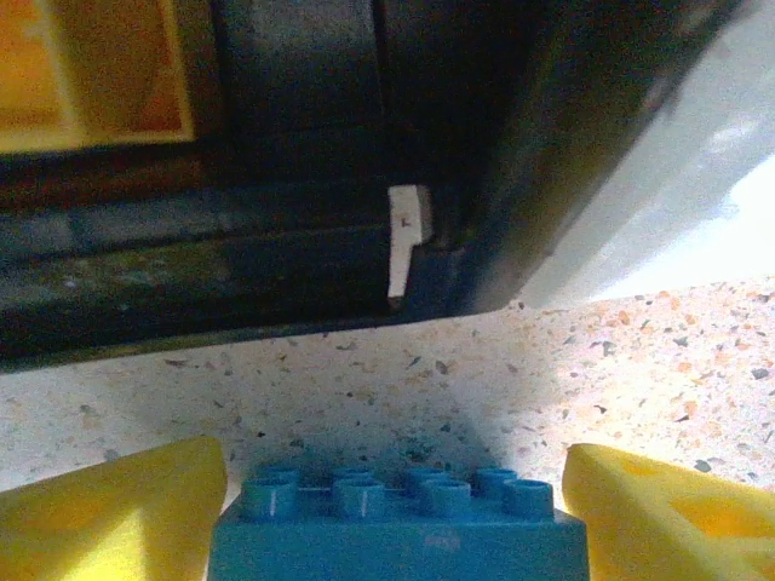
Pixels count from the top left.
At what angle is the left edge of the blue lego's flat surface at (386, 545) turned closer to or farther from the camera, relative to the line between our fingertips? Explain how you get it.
Normal (right, down, forward): x=0.06, y=-0.26, z=-0.96
Line between the fingertips: x=1.00, y=0.00, z=-0.02
Result: closer to the camera by 4°

